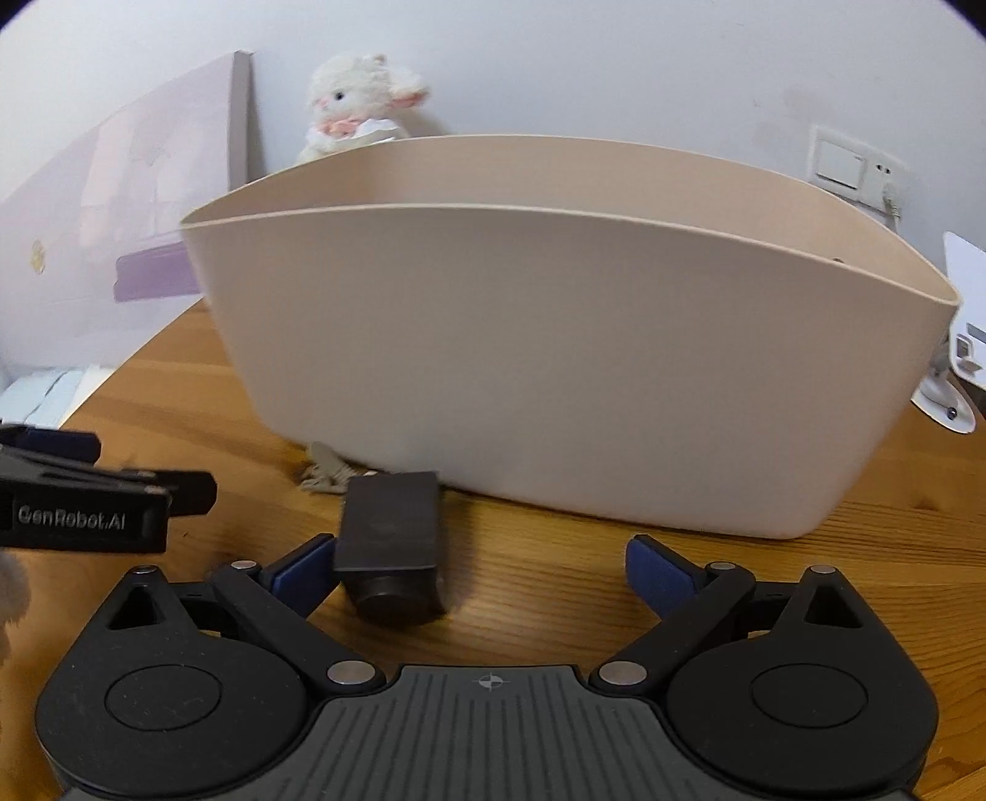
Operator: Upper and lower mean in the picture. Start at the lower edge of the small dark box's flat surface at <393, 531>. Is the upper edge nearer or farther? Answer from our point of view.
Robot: farther
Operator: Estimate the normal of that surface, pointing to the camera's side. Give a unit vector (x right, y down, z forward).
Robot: x=-0.01, y=-0.80, z=-0.60
